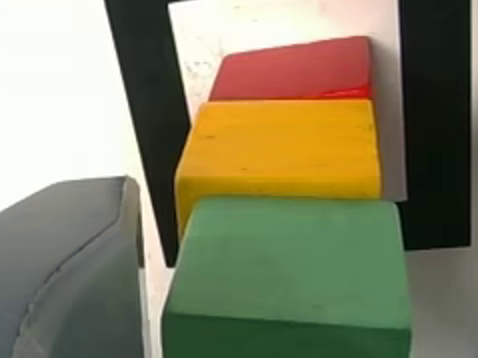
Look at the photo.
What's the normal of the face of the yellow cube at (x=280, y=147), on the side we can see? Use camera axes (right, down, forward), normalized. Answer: x=-0.04, y=-0.88, z=-0.47
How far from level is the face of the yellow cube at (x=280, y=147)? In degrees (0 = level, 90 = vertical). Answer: 89°
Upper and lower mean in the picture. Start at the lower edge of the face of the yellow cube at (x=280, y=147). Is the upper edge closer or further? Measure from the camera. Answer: Further
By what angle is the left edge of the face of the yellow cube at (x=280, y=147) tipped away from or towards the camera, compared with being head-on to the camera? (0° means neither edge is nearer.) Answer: 2° away
